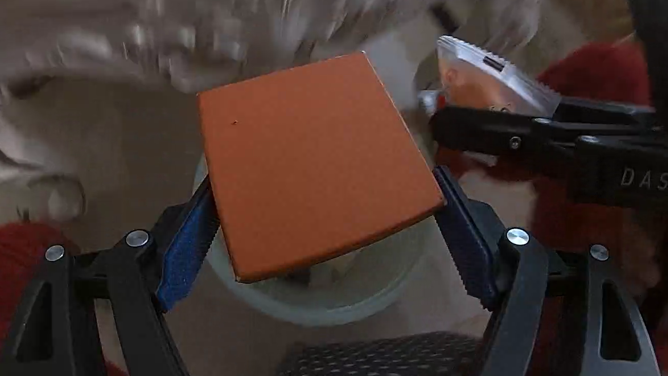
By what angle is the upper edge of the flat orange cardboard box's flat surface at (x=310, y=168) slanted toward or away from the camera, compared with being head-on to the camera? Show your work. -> Normal (right, down, forward): (0.12, -0.33, -0.94)
Result: 23° away
